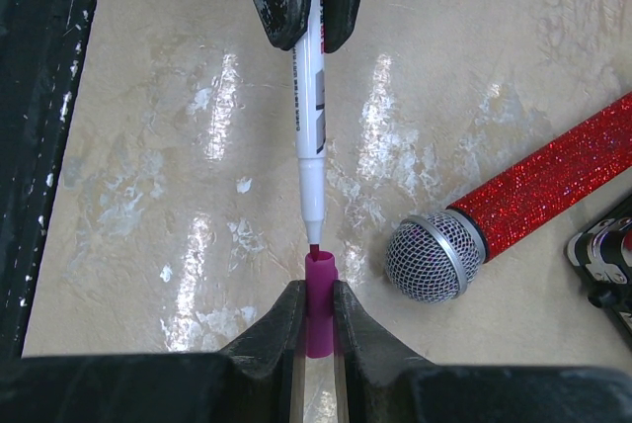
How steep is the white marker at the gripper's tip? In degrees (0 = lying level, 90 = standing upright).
21 degrees
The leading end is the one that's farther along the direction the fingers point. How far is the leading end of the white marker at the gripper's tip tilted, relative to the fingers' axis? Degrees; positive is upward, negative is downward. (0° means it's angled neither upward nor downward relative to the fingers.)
58
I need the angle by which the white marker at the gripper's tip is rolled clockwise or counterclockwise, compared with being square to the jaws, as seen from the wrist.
1 degree CCW
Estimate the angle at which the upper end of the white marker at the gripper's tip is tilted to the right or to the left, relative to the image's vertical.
1 degree left
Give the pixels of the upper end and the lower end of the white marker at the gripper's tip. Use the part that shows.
x=307, y=0 and x=314, y=244
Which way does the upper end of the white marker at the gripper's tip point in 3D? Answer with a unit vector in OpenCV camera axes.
(-0.02, -0.97, -0.23)
